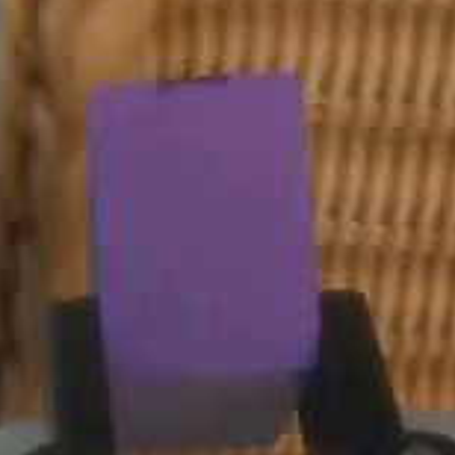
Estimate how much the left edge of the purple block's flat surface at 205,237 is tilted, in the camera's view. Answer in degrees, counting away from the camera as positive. -8
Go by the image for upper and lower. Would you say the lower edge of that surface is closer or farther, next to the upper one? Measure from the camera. closer
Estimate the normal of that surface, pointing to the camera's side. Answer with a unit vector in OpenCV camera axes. [0.13, -0.41, -0.90]
